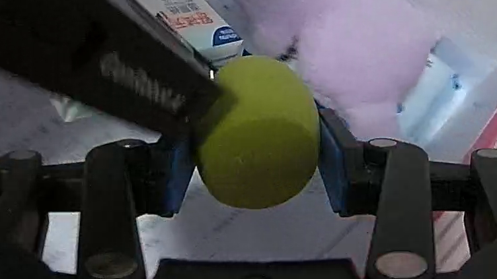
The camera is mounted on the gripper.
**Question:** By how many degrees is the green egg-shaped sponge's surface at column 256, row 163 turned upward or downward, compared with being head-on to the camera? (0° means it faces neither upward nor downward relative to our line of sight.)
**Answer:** 33 degrees down

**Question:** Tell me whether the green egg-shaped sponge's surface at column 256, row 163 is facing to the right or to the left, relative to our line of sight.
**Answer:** right

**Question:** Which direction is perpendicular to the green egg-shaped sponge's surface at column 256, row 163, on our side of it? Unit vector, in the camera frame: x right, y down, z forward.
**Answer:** x=0.11, y=0.50, z=-0.86

